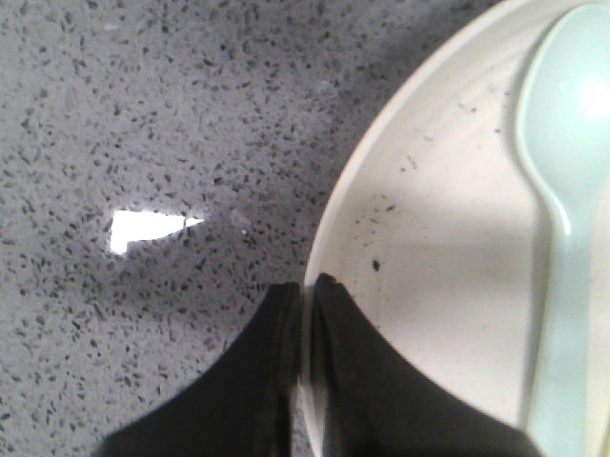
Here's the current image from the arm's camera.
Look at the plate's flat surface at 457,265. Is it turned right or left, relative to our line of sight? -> Right
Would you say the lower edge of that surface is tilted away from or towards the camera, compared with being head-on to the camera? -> Away from the camera
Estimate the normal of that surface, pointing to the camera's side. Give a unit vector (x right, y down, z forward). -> x=0.08, y=0.22, z=-0.97
